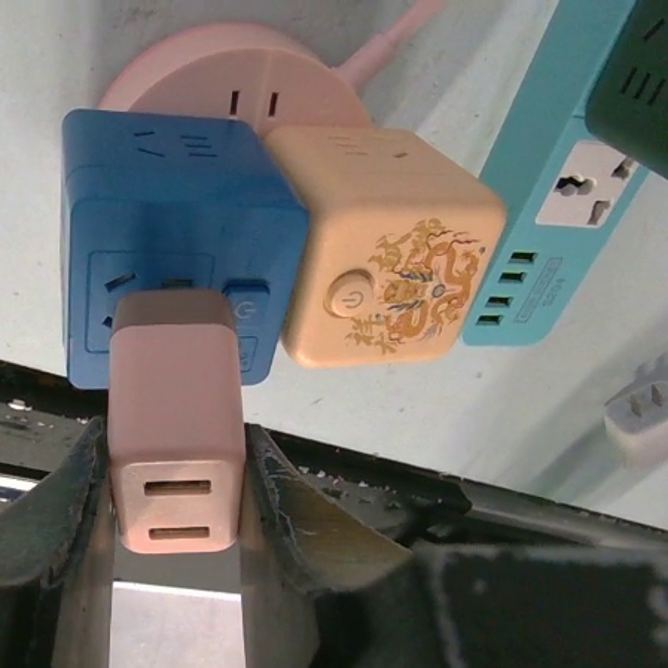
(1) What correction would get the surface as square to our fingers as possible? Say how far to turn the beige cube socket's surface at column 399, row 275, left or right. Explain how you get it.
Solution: Normal (right, down, forward): (0.40, 0.59, -0.70)
Fingers: (-0.14, -0.75, 0.65)
Result: Turn it 14 degrees left
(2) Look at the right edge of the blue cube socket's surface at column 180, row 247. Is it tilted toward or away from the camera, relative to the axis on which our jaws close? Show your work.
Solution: Normal (right, down, forward): (0.34, 0.58, -0.74)
Line between the fingertips: (0.98, 0.00, 0.22)
Result: Away from the camera
